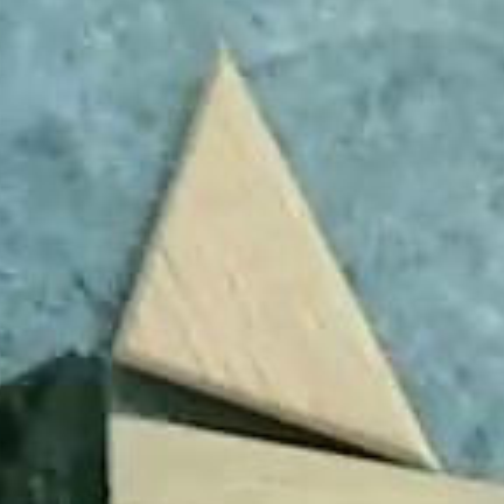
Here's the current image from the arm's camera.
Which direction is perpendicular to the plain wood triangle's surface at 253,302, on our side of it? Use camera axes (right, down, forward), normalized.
(0.10, -0.20, -0.97)
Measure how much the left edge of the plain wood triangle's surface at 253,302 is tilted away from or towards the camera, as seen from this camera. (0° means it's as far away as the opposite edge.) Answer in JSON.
{"direction": "towards", "degrees": 6}
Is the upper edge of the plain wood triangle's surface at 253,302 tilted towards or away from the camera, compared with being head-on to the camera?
Away
